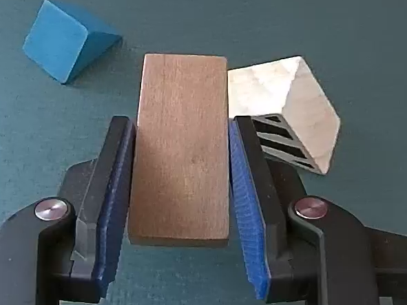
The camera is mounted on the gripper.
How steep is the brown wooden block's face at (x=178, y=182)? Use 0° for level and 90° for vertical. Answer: 15°.
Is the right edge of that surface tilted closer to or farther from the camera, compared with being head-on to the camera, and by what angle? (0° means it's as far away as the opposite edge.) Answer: Closer by 3°.
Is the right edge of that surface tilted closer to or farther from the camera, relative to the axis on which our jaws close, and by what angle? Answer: Closer by 3°.
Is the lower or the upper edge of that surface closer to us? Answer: Lower.
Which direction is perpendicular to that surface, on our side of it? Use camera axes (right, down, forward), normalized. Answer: [0.00, -0.23, -0.97]
